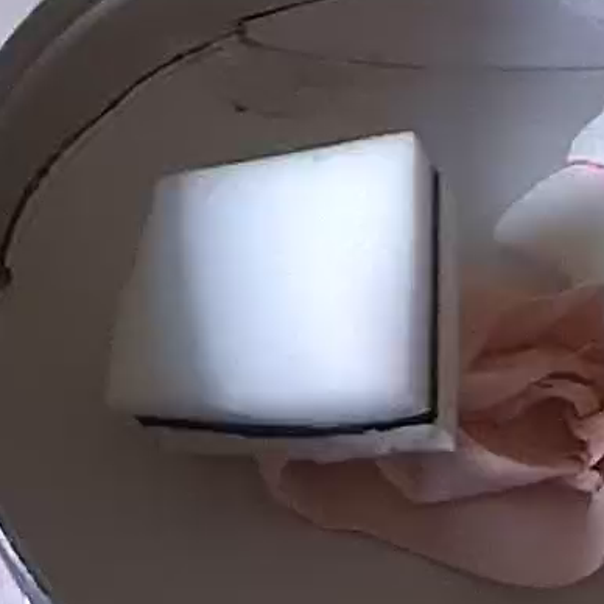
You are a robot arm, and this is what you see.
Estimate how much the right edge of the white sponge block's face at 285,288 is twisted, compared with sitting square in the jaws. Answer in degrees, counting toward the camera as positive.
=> 23
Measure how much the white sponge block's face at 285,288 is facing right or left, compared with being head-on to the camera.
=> Left by 24 degrees
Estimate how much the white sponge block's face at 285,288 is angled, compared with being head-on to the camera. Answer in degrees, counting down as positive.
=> -25
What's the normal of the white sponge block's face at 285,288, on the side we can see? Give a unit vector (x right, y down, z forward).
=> [-0.35, -0.38, -0.85]
